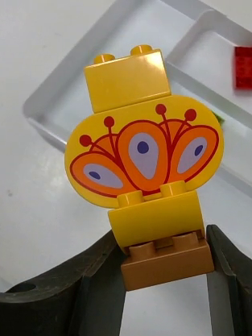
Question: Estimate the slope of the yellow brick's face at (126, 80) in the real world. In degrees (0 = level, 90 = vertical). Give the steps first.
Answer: Normal (right, down, forward): (-0.16, -0.14, -0.98)
Up: (-0.11, -0.31, -0.94)
Result: 11 degrees

